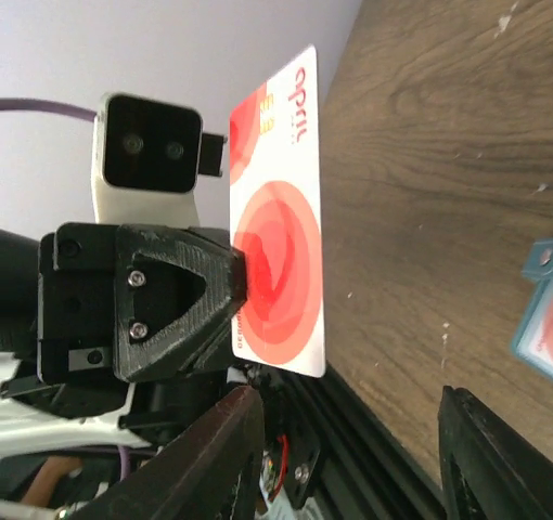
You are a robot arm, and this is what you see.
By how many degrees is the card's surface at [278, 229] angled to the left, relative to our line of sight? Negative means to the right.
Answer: 59
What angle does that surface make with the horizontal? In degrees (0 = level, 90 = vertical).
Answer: 18°
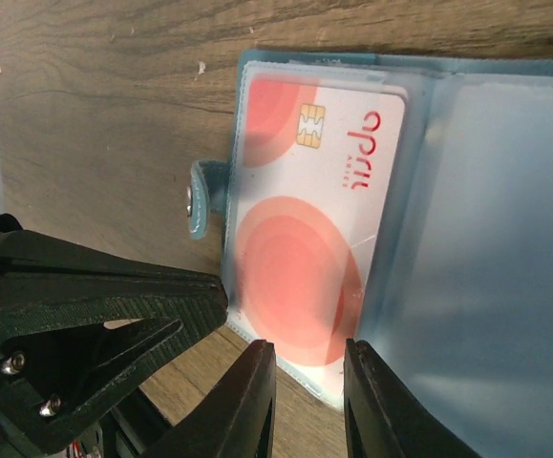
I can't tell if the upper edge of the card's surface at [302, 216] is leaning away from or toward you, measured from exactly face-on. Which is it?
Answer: toward
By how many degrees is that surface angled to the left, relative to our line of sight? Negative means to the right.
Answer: 43
